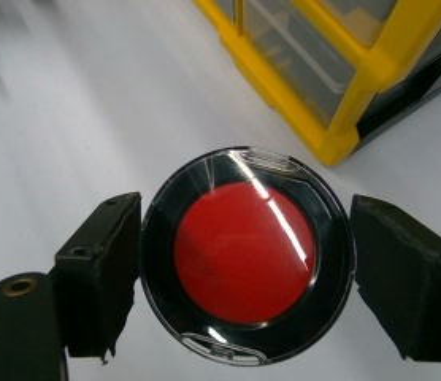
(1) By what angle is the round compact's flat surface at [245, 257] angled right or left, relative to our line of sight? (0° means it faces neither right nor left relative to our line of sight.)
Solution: right by 4 degrees
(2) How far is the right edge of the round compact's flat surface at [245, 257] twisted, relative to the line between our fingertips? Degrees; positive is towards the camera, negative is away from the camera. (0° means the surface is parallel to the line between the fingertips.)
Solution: 2
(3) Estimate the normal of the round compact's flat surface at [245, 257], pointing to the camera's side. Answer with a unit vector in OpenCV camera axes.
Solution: [-0.01, -0.19, -0.98]
